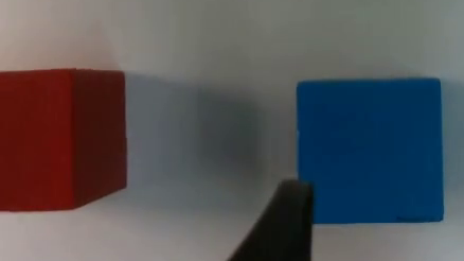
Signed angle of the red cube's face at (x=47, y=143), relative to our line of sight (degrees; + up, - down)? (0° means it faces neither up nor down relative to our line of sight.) -4
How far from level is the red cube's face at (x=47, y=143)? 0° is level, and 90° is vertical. 1 deg
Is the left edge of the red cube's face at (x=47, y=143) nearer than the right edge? no
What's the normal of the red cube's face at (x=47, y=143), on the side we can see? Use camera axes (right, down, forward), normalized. (-0.19, 0.05, -0.98)
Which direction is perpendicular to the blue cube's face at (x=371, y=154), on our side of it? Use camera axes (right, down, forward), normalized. (-0.21, 0.05, -0.98)
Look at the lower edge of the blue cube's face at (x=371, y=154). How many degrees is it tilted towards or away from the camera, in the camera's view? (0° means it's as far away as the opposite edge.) 5 deg away from the camera
